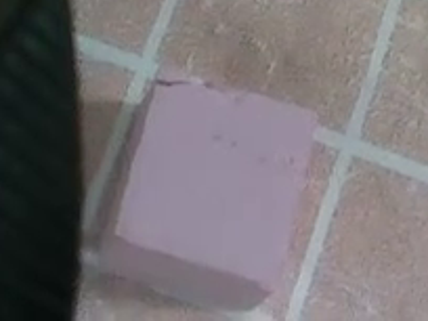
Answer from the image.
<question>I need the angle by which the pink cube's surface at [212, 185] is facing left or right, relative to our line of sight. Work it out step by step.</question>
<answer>Normal (right, down, forward): x=0.15, y=-0.21, z=-0.96
Result: right by 9 degrees</answer>
